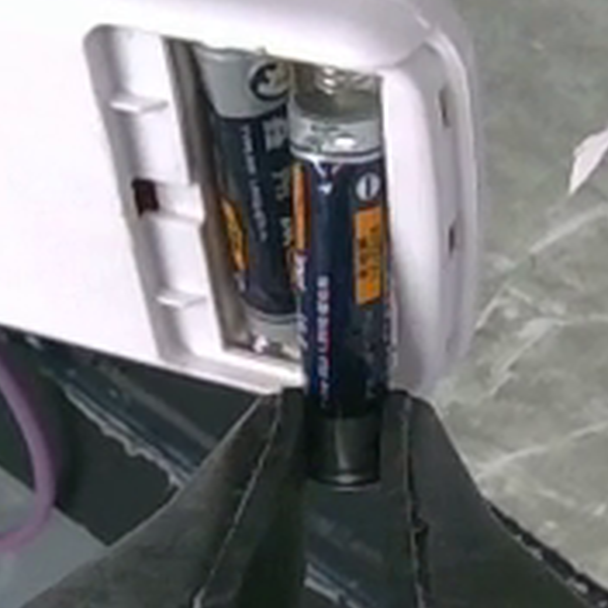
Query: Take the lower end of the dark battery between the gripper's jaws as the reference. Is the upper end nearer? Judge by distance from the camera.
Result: yes
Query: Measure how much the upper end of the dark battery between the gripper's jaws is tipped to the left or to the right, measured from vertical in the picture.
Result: left by 3 deg
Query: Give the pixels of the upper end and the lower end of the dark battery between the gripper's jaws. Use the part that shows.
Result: (332, 69) and (352, 485)
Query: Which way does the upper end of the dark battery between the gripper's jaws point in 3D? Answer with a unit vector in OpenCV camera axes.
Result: x=-0.06, y=-0.88, z=-0.46
